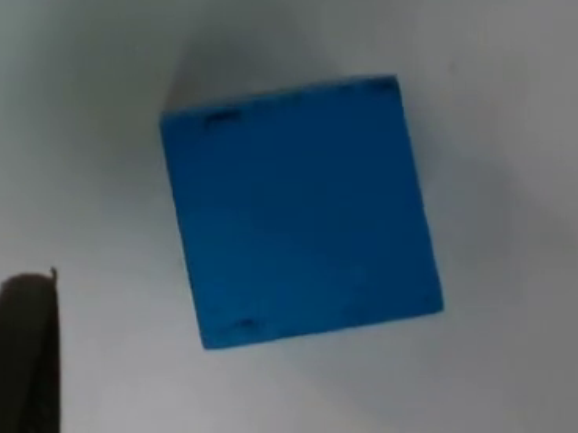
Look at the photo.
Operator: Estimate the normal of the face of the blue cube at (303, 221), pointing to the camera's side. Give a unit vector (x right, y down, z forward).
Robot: (0.13, 0.11, -0.99)
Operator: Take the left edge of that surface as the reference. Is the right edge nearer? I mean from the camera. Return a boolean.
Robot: False
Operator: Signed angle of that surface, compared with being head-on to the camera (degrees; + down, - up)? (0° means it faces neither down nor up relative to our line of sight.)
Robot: 7
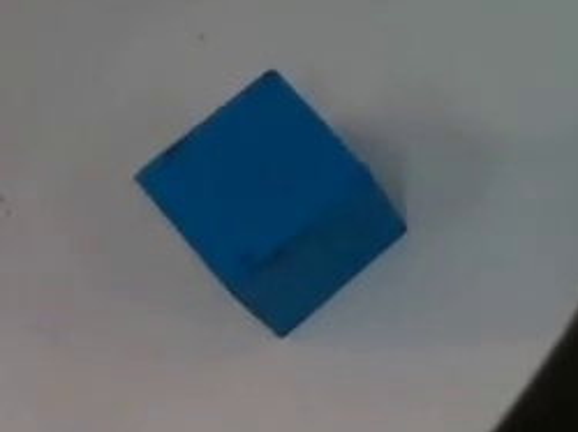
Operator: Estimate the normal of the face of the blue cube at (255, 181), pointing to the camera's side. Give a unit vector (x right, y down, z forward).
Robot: (-0.30, -0.36, -0.88)
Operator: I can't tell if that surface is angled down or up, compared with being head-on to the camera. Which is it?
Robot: Up
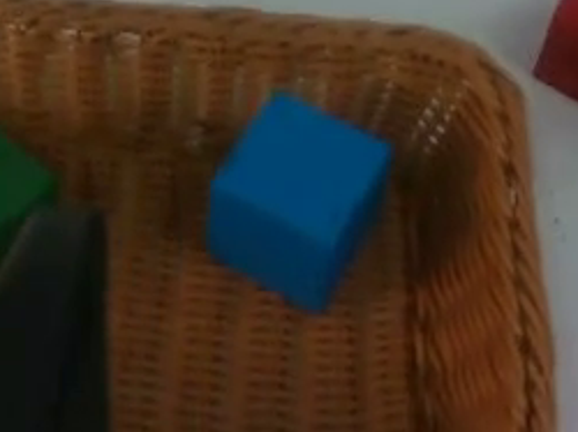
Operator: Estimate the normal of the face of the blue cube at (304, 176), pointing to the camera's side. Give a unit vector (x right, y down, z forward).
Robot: (0.08, -0.53, -0.85)
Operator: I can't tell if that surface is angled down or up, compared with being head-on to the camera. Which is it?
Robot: Up
